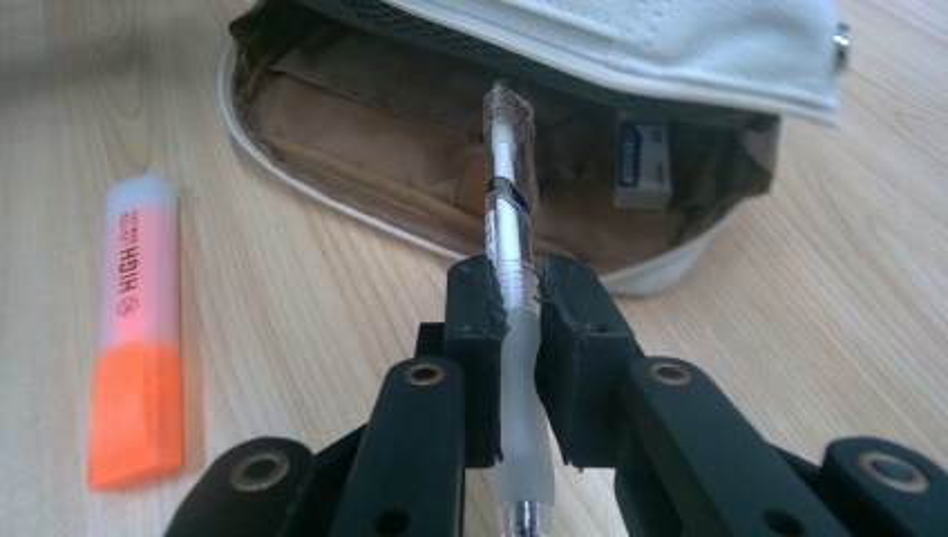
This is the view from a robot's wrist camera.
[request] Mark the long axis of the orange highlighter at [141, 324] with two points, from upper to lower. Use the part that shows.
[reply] [145, 172] and [136, 484]
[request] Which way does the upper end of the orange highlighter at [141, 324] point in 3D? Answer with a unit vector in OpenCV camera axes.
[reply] (-0.31, -0.82, 0.49)
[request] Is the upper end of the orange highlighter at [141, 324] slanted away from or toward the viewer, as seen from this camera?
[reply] Away
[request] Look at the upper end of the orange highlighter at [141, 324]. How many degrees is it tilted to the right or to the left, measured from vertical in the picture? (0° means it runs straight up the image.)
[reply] Right by 2 degrees
